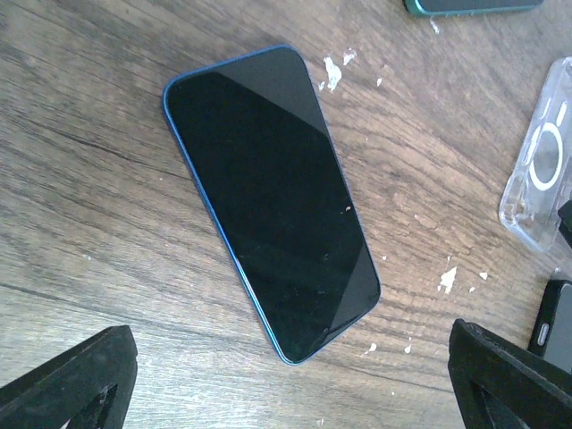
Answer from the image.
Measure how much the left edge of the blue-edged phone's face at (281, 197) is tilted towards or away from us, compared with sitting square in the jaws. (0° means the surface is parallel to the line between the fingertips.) 29 degrees towards us
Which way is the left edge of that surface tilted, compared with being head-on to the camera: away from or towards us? Towards us
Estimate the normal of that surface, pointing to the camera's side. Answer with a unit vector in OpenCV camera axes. [0.48, 0.07, -0.88]
